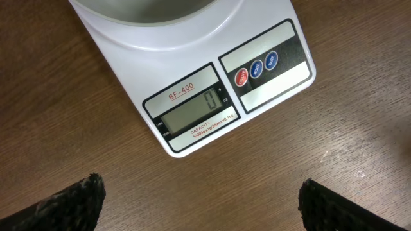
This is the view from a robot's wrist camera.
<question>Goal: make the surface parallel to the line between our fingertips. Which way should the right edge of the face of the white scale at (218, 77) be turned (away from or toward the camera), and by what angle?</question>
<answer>turn it 7 degrees toward the camera</answer>
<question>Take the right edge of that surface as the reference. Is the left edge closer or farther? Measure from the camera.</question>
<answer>closer</answer>
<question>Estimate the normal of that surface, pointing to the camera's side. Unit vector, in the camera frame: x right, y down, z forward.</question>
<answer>[0.11, 0.26, -0.96]</answer>
